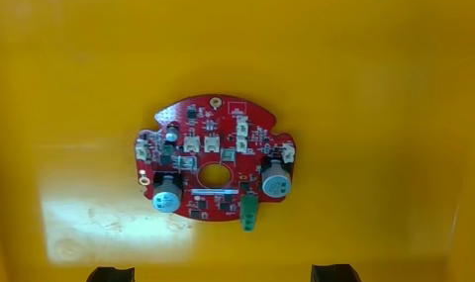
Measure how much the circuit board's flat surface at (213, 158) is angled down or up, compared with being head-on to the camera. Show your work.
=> Normal (right, down, forward): x=0.02, y=0.55, z=-0.84
Result: 36 degrees down.
